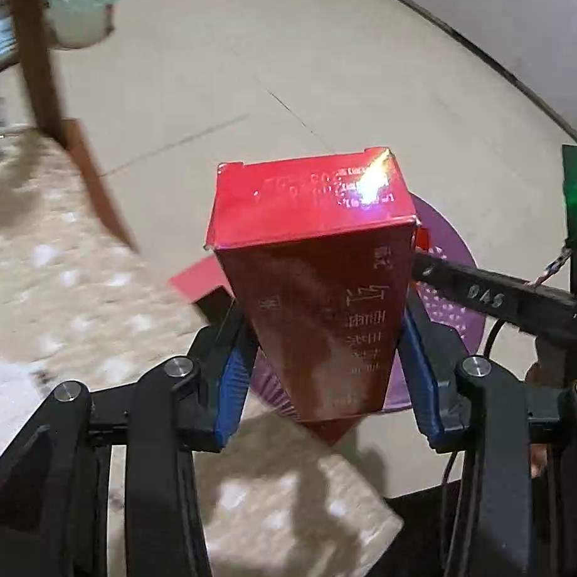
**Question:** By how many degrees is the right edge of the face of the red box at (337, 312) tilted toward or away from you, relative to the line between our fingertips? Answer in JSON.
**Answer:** {"direction": "away", "degrees": 6}

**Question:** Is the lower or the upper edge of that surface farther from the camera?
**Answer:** the lower edge

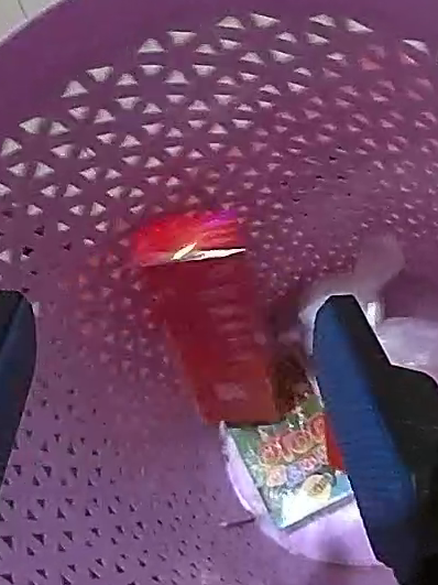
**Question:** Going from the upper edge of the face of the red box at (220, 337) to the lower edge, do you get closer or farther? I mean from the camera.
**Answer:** farther

